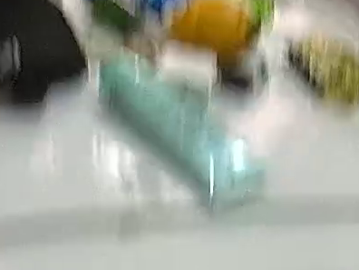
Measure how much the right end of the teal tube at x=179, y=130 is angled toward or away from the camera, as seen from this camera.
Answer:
31 degrees toward
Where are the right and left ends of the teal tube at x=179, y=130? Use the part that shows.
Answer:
x=254, y=198 and x=100, y=67
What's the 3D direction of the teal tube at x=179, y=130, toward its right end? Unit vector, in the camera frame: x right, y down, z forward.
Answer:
x=0.65, y=0.59, z=-0.49
